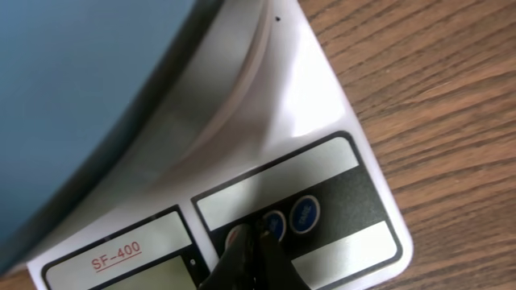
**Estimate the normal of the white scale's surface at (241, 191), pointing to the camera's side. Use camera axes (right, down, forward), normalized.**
x=-0.08, y=0.00, z=-1.00

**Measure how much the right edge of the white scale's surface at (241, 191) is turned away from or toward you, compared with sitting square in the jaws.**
4° toward me

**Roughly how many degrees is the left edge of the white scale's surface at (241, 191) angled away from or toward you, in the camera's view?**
8° away from me

